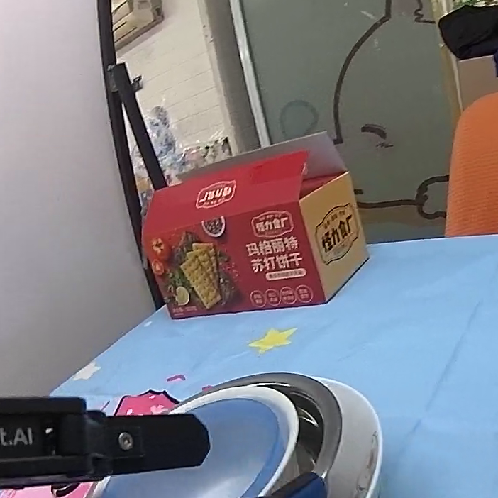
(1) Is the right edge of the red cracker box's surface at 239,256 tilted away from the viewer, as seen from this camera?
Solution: No
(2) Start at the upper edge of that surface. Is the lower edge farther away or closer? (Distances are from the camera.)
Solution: Farther away
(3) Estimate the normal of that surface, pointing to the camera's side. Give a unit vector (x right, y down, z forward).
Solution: [-0.53, 0.34, -0.77]
